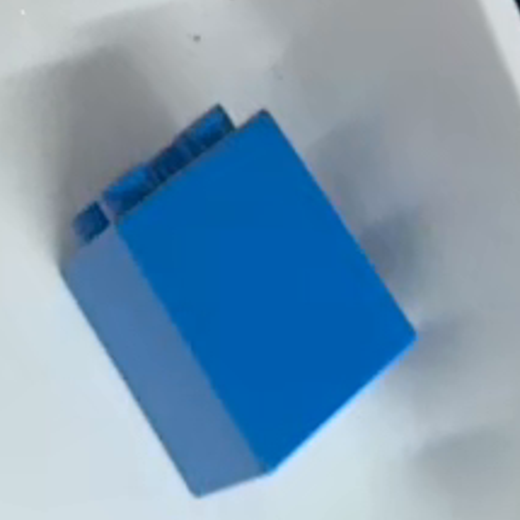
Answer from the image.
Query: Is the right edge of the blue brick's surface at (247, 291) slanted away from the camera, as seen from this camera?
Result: Yes
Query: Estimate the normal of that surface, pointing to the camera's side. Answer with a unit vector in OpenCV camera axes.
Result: [0.32, -0.20, -0.93]
